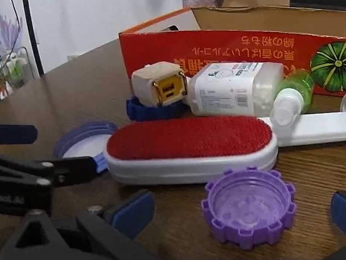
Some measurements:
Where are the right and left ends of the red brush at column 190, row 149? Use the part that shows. column 276, row 136 and column 105, row 161
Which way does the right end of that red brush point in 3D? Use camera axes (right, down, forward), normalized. (0.97, -0.15, -0.18)
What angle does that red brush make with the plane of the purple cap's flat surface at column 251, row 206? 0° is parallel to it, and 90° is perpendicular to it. 1°.
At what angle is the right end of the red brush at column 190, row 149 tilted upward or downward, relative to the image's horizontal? 8° up.
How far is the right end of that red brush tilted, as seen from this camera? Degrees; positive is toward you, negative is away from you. 8
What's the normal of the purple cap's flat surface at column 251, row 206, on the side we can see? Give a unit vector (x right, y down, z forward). (-0.20, -0.83, -0.53)
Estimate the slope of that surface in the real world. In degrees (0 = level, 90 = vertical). 2°.
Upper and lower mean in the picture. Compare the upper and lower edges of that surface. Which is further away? Upper.
